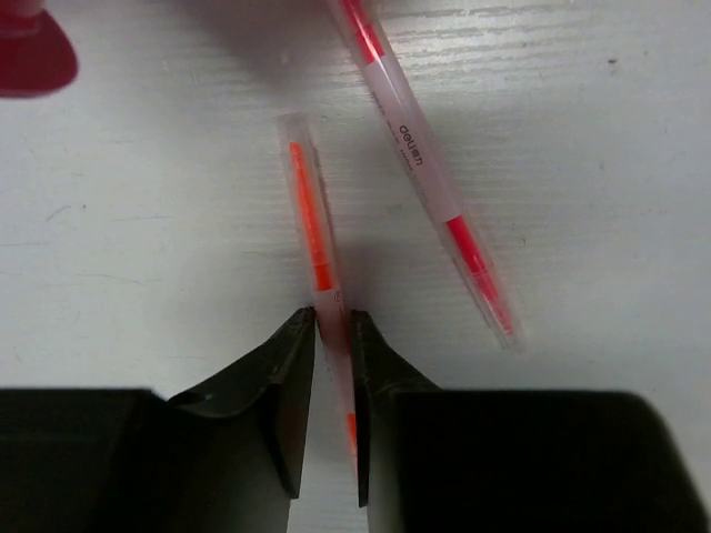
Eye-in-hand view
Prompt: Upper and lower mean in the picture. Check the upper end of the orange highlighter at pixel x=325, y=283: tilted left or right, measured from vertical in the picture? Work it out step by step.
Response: Ends: upper x=291, y=113; lower x=359, y=455
Result: Left.

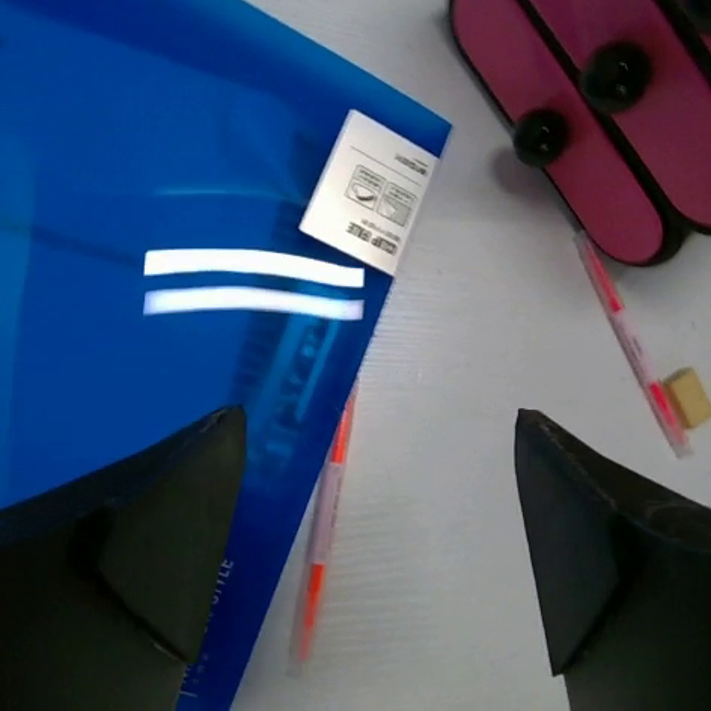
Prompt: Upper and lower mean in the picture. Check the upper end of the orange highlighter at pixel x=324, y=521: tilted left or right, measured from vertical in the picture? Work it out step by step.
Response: Ends: upper x=349, y=389; lower x=297, y=669
Result: Right.

